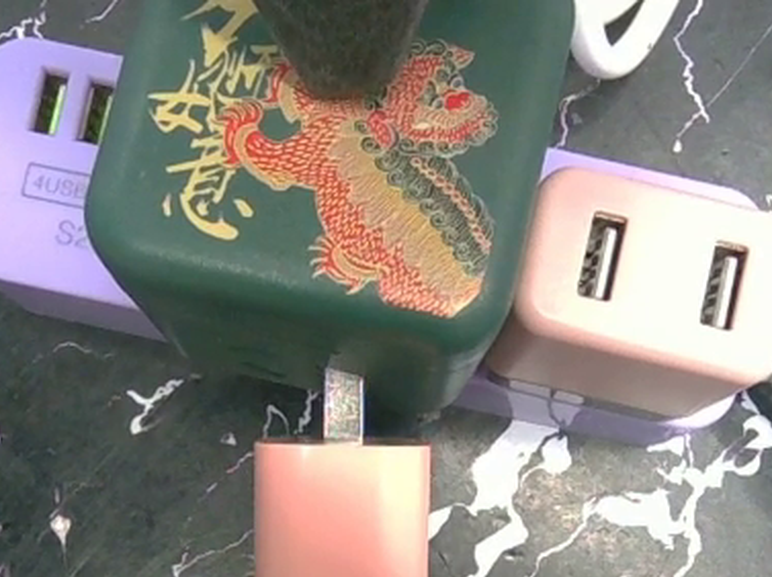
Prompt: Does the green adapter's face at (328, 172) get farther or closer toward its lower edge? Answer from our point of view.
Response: Closer.

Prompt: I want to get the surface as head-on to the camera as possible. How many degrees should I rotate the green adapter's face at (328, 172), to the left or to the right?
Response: Turn it right by 3 degrees.

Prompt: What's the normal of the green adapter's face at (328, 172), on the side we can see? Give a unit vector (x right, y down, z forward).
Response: [0.01, -0.29, -0.96]

